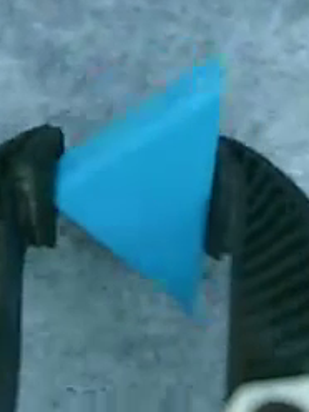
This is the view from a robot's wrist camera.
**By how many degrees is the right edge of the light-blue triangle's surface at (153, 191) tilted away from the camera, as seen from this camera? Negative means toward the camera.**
5

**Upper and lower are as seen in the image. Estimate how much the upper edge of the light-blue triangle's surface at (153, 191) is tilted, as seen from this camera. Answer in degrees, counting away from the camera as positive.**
-33

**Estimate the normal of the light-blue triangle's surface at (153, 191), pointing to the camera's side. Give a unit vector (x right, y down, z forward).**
[0.08, 0.56, -0.82]

